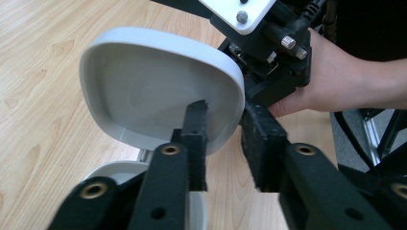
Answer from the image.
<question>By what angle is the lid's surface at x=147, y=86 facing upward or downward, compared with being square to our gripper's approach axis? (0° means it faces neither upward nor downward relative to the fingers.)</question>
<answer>Downward by 31°</answer>
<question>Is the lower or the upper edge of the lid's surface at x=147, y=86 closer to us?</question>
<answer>The upper edge</answer>
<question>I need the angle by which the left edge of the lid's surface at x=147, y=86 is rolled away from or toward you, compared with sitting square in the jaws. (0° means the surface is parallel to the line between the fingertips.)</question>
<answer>Away from me by 3°</answer>
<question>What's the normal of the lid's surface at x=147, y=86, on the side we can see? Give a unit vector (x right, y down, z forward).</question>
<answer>x=-0.06, y=0.74, z=-0.67</answer>
